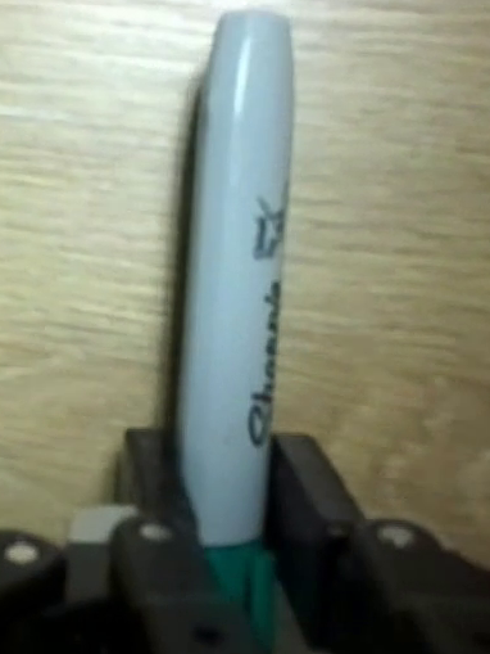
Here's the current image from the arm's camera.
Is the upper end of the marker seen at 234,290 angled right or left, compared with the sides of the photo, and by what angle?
Right by 4°
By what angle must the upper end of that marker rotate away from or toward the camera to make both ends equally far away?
Turn it toward the camera by 6°
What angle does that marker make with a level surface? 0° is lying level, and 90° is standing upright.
9°
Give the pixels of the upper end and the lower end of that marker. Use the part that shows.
253,11 and 216,548
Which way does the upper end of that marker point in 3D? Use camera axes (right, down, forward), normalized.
[0.06, -1.00, 0.05]
